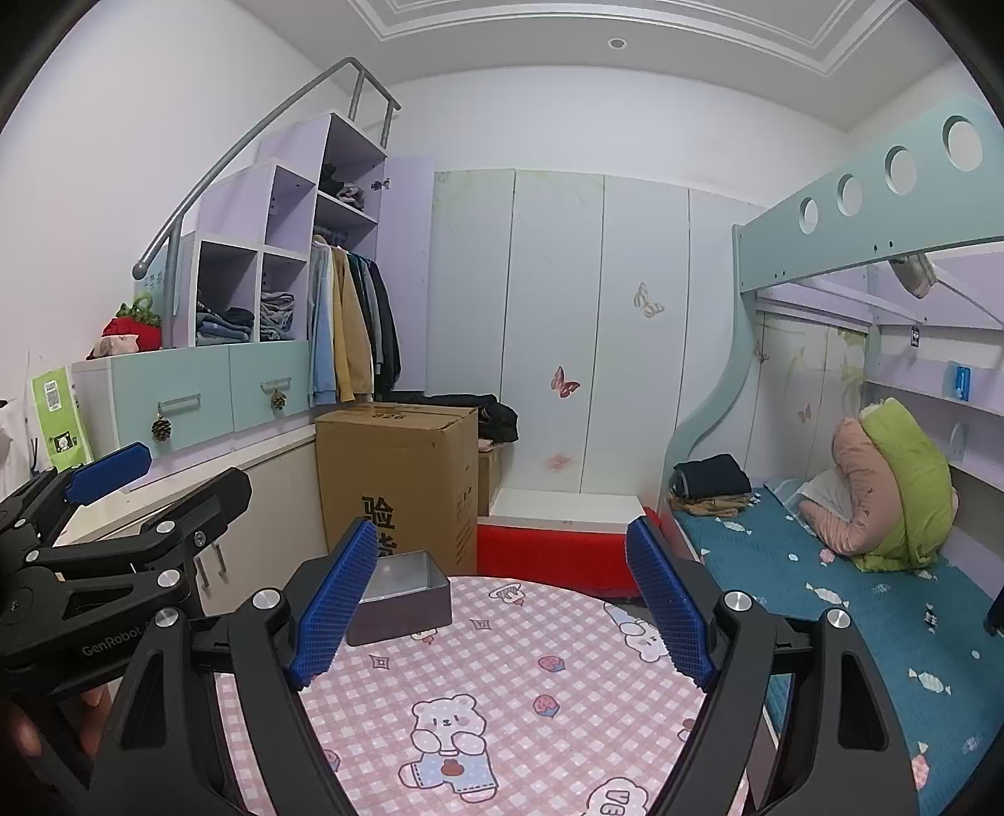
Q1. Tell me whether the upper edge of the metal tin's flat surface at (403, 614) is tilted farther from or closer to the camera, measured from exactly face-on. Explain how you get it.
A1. Normal (right, down, forward): x=0.50, y=0.15, z=-0.85
Result: Closer

